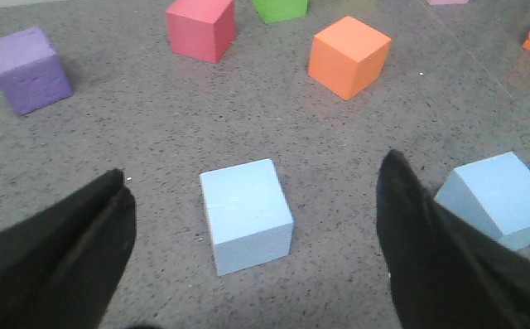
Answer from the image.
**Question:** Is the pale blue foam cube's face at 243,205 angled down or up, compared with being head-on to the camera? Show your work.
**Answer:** Normal (right, down, forward): [0.02, -0.57, -0.82]
Result: Up.

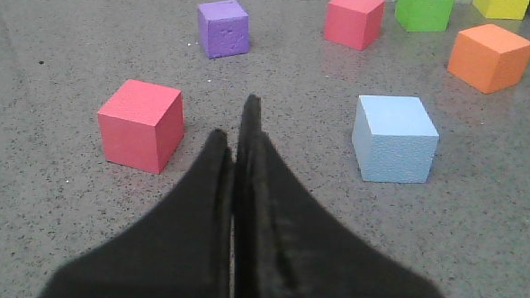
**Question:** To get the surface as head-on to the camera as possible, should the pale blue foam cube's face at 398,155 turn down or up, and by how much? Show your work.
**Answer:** Normal (right, down, forward): [0.01, 0.67, -0.74]
Result: Turn it up by 44 deg.

